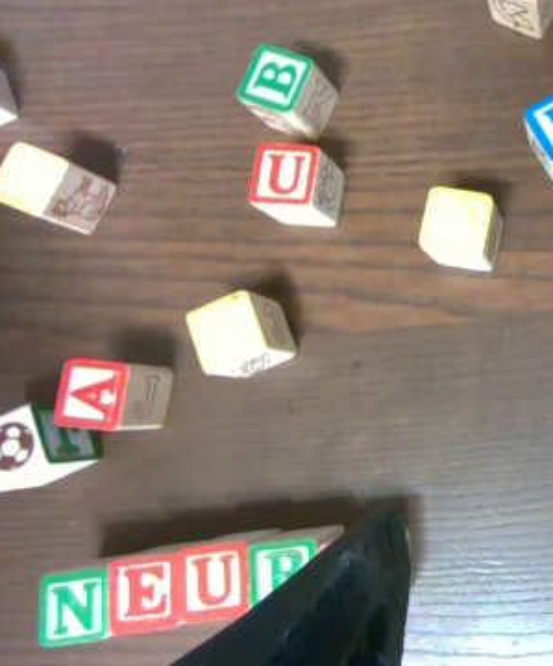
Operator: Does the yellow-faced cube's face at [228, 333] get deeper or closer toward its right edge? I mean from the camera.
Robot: Closer.
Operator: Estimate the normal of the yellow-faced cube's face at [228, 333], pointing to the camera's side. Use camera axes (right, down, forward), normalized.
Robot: [-0.46, -0.10, -0.88]
